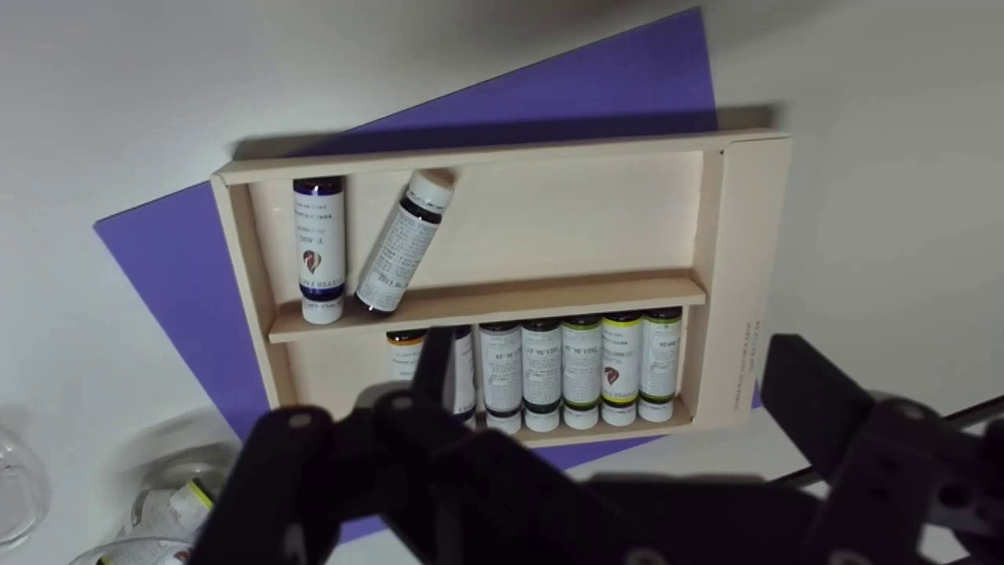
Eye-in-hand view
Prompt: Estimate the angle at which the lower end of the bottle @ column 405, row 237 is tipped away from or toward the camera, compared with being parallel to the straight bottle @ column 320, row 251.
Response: toward the camera by 6°

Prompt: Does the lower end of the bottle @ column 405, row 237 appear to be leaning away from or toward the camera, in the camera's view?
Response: away from the camera

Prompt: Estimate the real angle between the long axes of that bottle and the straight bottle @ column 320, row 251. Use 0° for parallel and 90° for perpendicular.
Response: 23°

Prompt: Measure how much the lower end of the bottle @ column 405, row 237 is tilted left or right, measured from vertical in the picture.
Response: left by 26°

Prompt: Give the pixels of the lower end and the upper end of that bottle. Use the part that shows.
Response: column 369, row 311 and column 440, row 164

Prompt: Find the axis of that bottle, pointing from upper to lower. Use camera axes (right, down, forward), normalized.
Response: (-0.46, 0.85, 0.27)

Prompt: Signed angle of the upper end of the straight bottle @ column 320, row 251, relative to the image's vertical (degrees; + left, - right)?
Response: 2

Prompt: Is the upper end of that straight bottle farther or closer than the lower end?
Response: closer

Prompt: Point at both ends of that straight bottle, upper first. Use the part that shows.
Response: column 318, row 176 and column 322, row 324

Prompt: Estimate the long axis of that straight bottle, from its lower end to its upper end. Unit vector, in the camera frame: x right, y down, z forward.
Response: (0.11, -0.89, -0.44)

